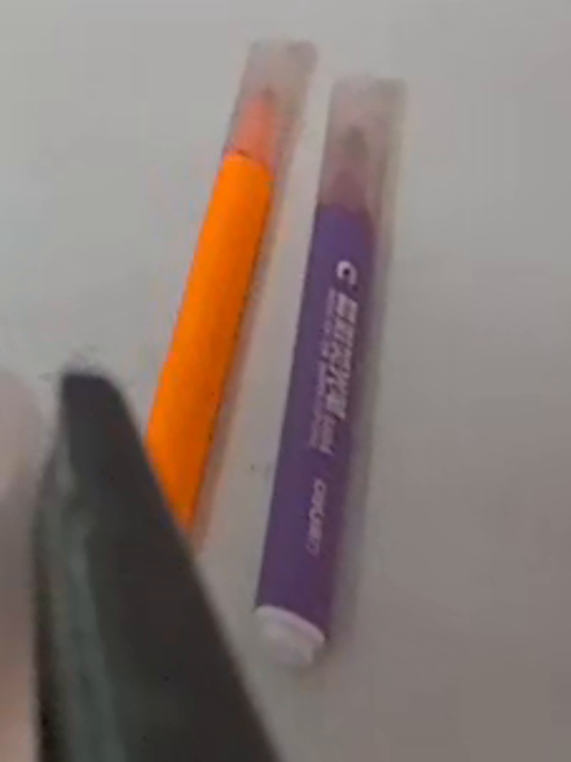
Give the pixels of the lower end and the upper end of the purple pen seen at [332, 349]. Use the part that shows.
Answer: [292, 646] and [367, 81]
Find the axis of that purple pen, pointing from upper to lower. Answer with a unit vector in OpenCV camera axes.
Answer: x=-0.19, y=0.85, z=-0.49
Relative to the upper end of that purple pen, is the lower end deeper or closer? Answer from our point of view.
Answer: closer
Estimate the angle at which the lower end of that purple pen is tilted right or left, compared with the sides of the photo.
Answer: left by 8°
